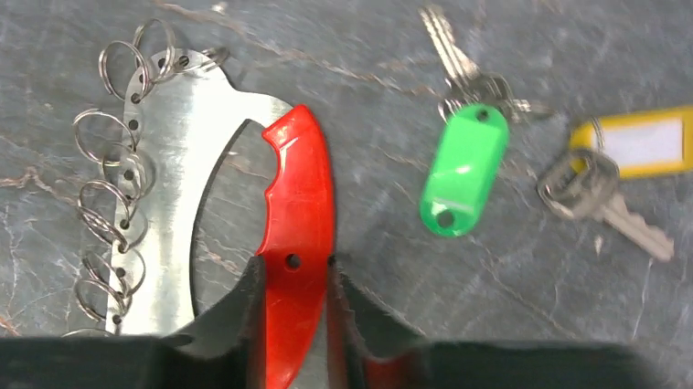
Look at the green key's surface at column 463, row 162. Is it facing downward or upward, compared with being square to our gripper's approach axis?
up
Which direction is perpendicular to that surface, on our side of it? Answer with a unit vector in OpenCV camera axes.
(-0.06, 0.08, -1.00)
